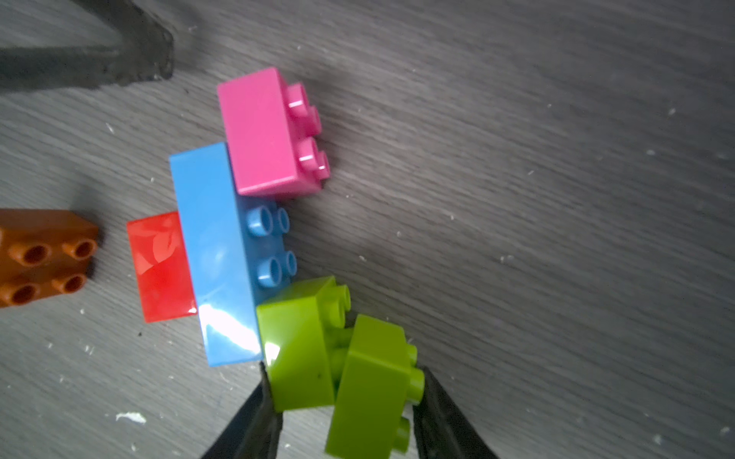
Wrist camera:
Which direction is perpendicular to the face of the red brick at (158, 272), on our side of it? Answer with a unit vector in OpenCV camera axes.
[-0.14, 0.00, -0.99]
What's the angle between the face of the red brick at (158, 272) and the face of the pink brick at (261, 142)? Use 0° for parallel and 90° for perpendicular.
3°
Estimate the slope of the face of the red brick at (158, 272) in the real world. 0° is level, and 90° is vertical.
3°
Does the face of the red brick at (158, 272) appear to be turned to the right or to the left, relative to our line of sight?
Left
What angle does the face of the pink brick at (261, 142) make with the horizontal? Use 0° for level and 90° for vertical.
4°
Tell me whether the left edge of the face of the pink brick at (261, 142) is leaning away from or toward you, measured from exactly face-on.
Away
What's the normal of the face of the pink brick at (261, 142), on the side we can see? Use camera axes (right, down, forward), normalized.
[-0.11, -0.03, -0.99]
